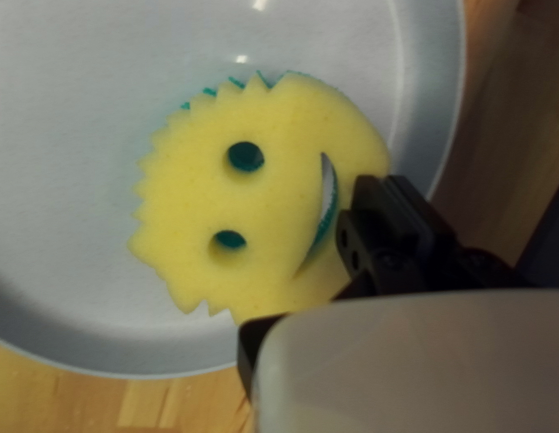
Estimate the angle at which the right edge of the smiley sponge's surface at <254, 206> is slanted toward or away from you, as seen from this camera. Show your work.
Normal (right, down, forward): x=0.13, y=0.27, z=-0.95
Result: Away by 5°
